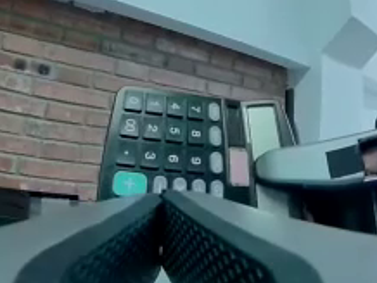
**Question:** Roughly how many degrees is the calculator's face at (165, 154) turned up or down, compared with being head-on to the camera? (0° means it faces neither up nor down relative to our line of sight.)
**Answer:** 18 deg up.

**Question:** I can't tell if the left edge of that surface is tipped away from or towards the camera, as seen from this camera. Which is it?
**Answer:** Towards.

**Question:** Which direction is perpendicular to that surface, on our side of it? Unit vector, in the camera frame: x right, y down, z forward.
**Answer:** x=0.25, y=-0.36, z=-0.90

